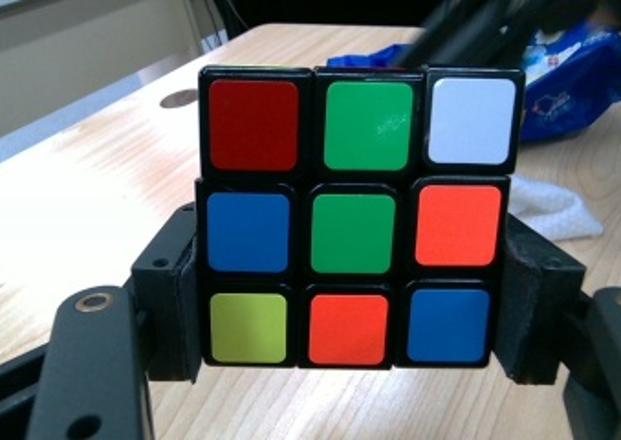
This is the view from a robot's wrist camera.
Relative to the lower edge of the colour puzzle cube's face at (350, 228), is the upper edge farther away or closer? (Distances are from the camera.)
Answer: Closer
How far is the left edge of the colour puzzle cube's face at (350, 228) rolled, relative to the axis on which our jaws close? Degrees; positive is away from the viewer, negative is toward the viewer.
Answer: 1
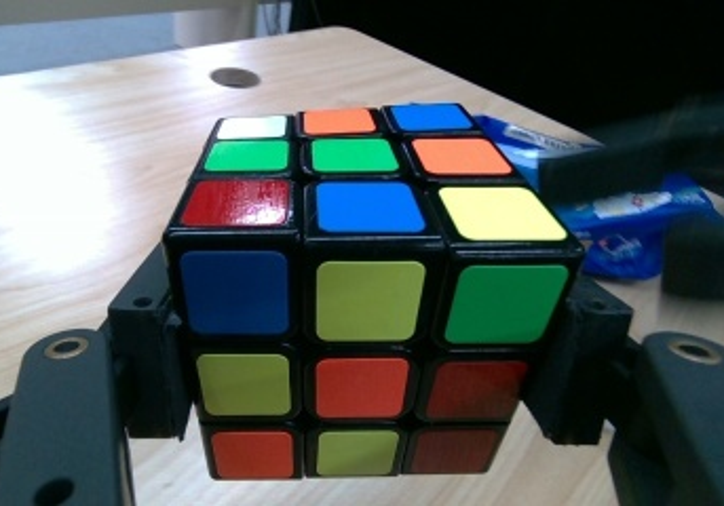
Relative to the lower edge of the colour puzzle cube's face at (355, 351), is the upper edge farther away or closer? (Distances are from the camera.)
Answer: Closer
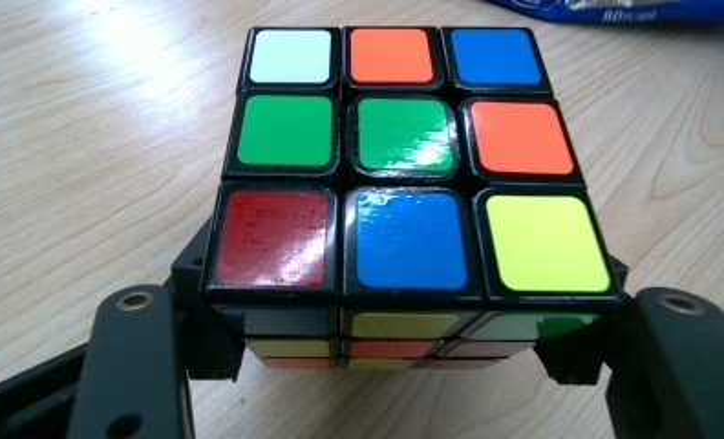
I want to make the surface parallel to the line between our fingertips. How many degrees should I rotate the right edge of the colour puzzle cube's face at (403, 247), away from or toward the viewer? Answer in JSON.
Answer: {"turn": "away", "degrees": 1}
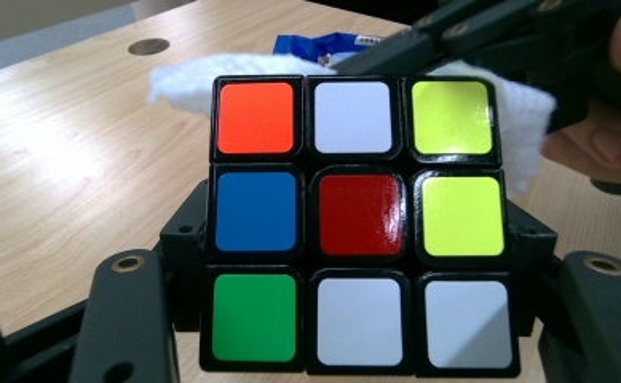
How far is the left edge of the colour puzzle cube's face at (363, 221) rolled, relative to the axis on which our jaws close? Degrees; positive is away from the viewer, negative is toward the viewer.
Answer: 4
